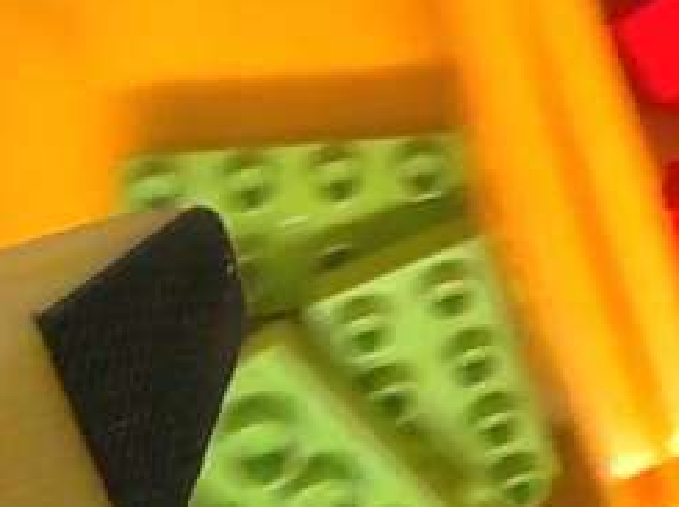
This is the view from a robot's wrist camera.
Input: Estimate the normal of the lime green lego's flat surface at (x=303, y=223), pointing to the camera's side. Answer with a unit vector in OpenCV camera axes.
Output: [-0.07, 0.11, -0.99]
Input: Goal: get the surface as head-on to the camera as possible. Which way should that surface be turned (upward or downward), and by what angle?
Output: turn it upward by 5 degrees
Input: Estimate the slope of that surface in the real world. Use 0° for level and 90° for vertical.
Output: 3 degrees
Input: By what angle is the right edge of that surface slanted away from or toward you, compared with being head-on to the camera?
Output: toward me by 6 degrees
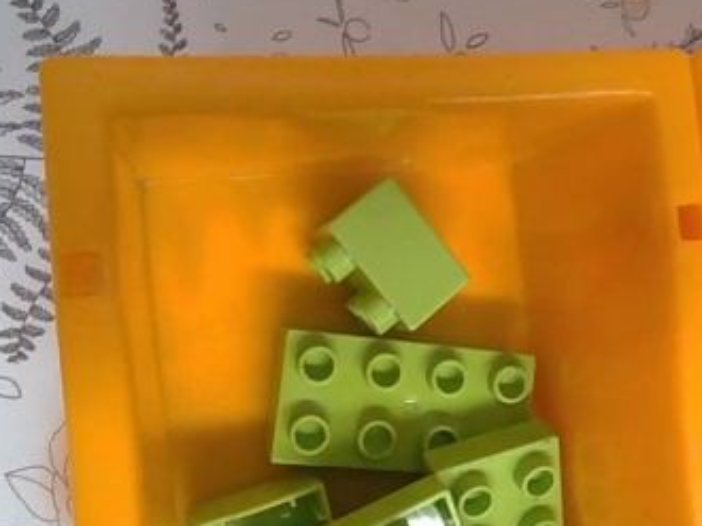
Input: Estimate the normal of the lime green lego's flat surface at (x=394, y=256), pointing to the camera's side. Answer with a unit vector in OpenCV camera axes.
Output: [0.16, -0.06, -0.98]
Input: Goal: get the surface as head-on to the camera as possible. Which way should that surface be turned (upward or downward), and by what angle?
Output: turn it downward by 4 degrees
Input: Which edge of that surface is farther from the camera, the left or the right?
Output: the right edge
